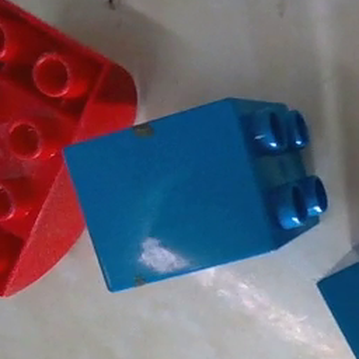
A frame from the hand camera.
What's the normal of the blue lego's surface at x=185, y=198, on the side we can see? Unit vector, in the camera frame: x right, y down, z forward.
(-0.48, 0.08, -0.87)
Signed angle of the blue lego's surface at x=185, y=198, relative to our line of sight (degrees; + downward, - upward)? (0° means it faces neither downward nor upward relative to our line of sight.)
7
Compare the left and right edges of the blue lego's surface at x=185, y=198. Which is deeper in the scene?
left
